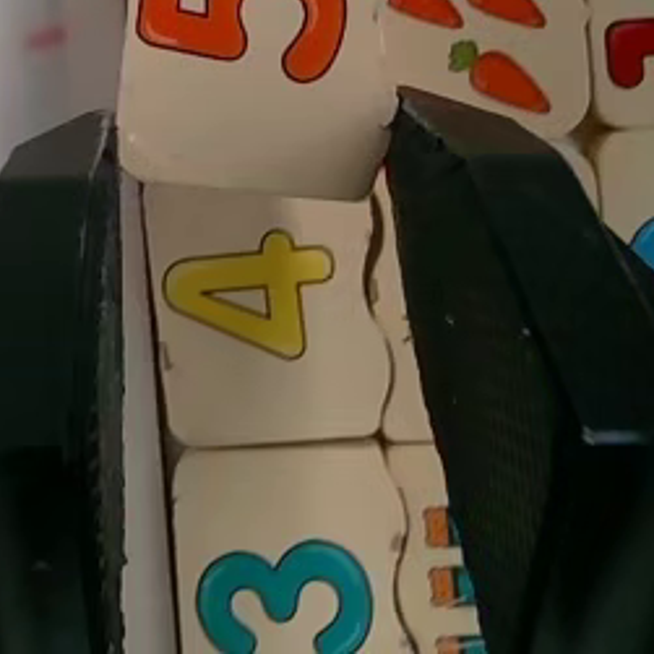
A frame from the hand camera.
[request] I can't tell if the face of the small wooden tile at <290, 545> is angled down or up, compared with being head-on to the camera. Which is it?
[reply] down
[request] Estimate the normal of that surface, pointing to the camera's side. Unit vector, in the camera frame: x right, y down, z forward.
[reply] x=0.04, y=0.21, z=-0.98
